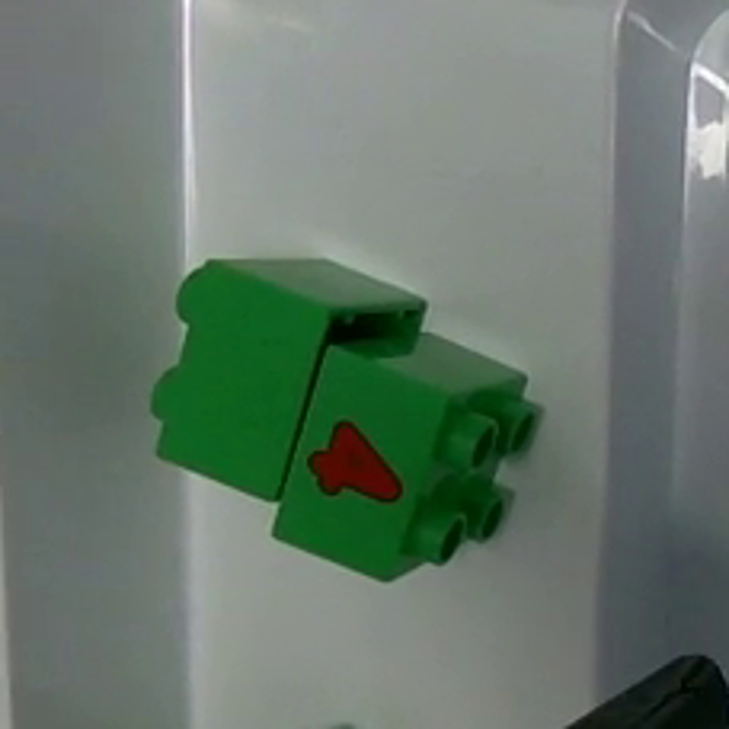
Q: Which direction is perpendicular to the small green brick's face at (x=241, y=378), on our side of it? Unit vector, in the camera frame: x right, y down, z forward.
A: x=-0.48, y=0.08, z=-0.87
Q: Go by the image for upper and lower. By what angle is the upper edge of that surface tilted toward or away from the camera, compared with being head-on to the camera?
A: 6 degrees toward the camera
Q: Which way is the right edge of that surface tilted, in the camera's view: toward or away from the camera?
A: Toward the camera
